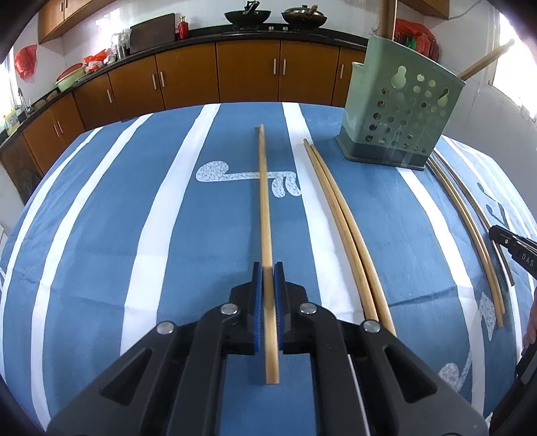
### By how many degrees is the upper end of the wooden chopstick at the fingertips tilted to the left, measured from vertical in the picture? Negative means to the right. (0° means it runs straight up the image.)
3

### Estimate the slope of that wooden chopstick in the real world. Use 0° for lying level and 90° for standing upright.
1°

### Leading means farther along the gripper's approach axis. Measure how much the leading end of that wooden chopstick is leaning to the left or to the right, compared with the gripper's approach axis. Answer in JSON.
{"direction": "left", "degrees": 3}

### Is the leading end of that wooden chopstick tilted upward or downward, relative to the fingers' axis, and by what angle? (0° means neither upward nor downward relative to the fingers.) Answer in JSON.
{"direction": "up", "degrees": 36}

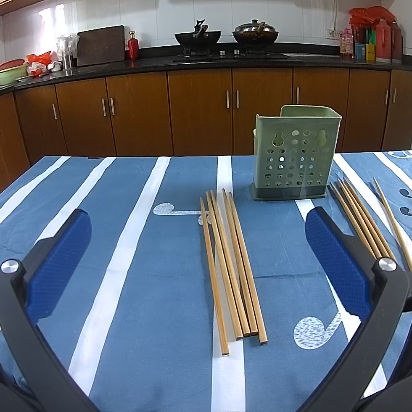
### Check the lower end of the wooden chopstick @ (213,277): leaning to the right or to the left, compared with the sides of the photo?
right

